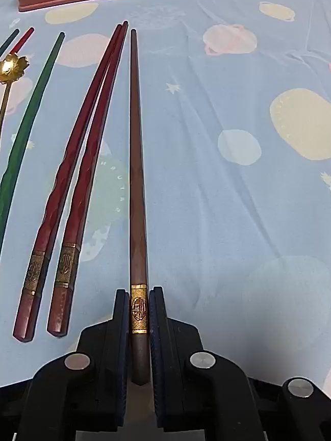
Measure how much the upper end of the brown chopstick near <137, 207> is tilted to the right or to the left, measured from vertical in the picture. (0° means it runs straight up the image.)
to the left by 1 degree

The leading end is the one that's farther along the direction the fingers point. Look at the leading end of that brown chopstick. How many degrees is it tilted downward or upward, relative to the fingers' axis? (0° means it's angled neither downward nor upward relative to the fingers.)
upward by 46 degrees

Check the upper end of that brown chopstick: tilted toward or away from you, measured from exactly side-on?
away from me

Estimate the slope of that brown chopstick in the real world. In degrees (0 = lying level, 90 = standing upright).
2 degrees

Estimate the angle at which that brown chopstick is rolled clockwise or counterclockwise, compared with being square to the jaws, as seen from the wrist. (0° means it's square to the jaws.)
counterclockwise by 2 degrees

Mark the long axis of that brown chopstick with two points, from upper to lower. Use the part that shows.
<133, 29> and <142, 385>

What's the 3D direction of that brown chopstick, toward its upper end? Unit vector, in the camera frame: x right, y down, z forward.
x=-0.06, y=-0.87, z=0.48

